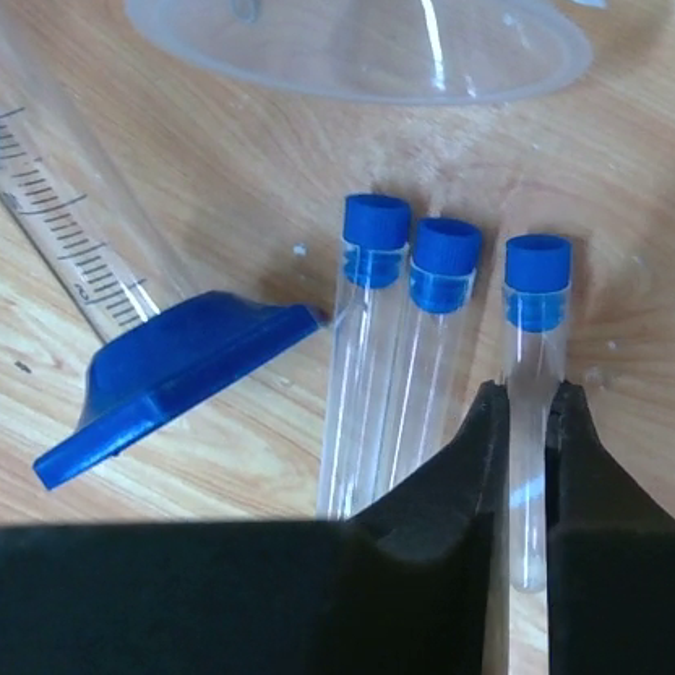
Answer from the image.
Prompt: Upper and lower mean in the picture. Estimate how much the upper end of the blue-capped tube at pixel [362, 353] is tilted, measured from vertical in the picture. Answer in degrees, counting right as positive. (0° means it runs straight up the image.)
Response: 6

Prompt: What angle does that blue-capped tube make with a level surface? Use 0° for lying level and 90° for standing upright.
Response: 7 deg.

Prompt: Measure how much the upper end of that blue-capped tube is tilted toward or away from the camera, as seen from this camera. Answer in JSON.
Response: {"direction": "toward", "degrees": 36}

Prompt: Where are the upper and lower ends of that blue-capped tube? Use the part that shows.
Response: [378, 194] and [345, 518]

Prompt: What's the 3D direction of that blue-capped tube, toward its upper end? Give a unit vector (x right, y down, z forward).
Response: [0.06, -0.83, -0.55]

